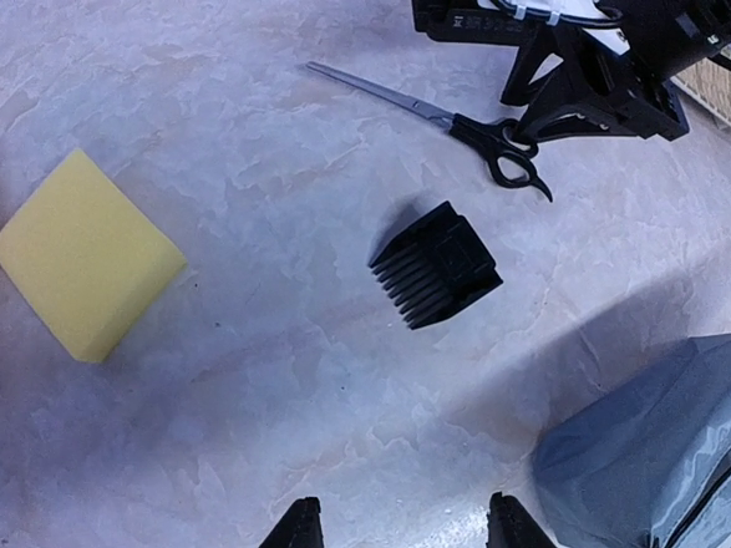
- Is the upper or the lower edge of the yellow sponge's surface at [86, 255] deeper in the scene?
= the upper edge
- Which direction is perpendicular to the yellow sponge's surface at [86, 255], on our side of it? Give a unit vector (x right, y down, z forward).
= [0.16, -0.27, -0.95]
